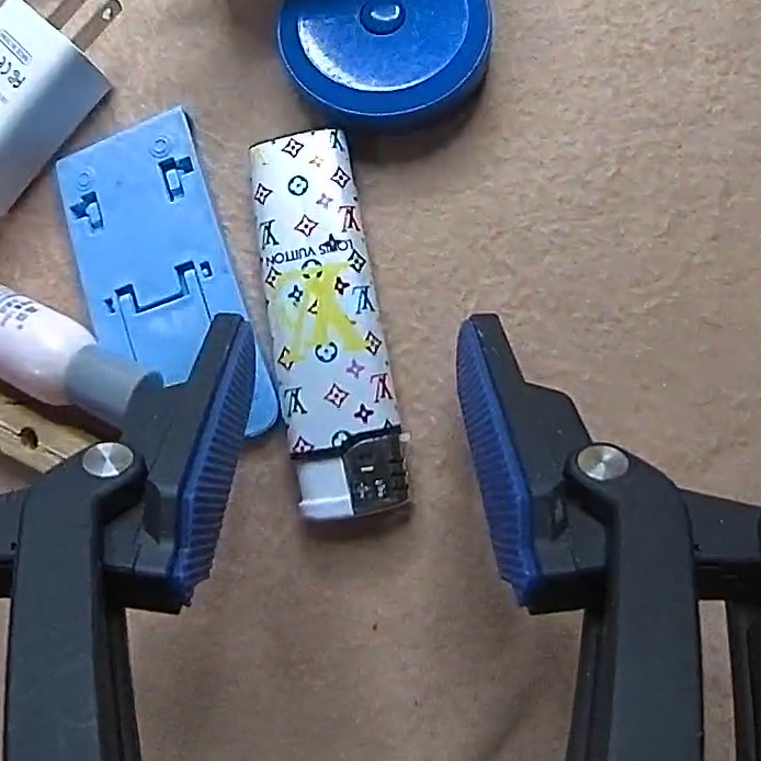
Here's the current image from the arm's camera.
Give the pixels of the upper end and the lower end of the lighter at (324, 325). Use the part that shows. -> (297, 132) and (354, 516)
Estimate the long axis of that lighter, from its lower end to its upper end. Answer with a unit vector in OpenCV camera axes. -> [-0.16, -0.99, 0.04]
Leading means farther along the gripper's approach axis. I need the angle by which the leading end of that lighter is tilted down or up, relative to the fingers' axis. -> 54° up
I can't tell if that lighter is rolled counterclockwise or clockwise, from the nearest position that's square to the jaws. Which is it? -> counterclockwise
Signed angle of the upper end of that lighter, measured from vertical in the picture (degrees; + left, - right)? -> 8
